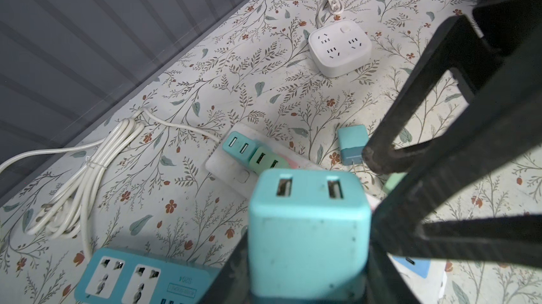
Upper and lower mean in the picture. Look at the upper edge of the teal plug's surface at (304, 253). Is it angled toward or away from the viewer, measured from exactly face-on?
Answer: Toward.
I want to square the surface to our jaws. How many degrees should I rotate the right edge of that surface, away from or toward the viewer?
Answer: Turn it away from the viewer by 2 degrees.
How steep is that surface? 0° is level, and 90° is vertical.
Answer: 41 degrees.
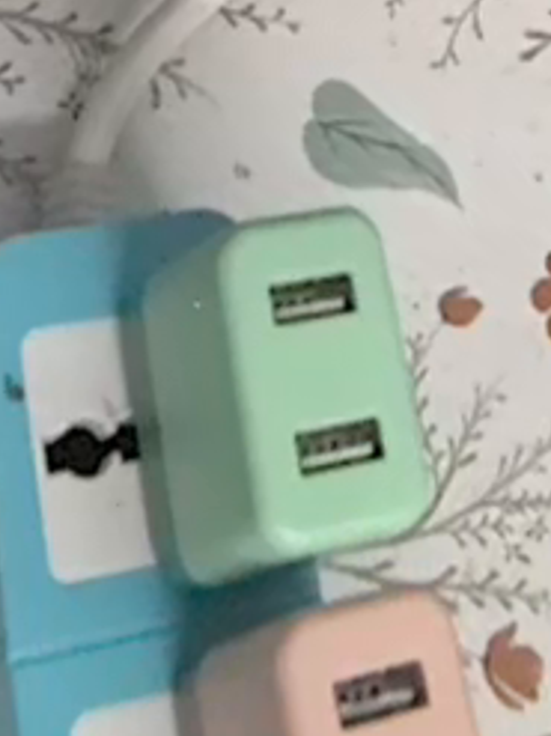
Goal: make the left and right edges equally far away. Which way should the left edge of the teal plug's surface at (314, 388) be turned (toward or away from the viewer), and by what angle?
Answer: Turn it away from the viewer by 20 degrees.
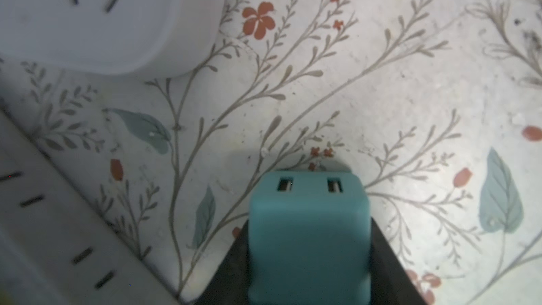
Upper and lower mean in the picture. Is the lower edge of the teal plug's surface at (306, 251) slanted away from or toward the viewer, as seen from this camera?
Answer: Away.
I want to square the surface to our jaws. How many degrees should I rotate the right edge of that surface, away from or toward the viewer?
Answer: Turn it away from the viewer by 2 degrees.
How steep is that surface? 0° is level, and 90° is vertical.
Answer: 4 degrees.
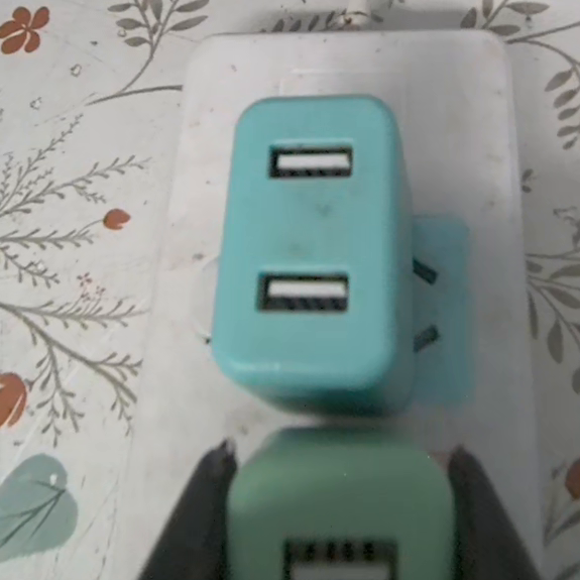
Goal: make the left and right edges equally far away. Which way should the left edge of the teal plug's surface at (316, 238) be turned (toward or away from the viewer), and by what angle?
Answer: Turn it toward the viewer by 9 degrees.
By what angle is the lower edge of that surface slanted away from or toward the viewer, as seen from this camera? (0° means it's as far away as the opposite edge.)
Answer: Toward by 15 degrees.
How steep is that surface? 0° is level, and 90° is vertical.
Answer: 0 degrees.
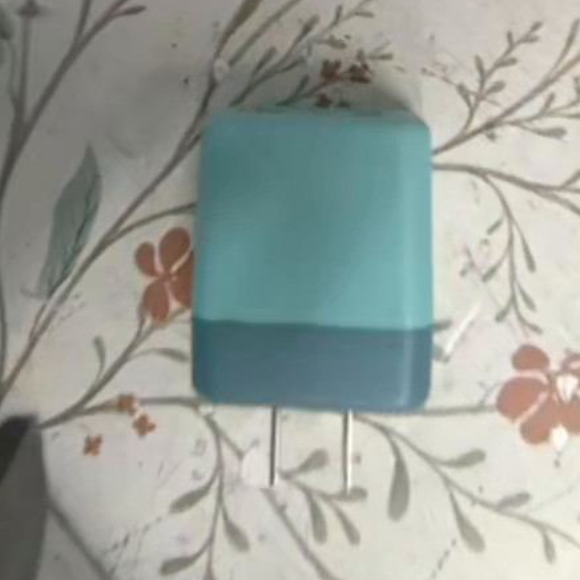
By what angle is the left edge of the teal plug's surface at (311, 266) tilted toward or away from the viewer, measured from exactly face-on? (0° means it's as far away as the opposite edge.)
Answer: Away by 3 degrees.
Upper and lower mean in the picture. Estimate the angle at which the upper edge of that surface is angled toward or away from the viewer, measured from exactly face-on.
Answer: Toward by 12 degrees.
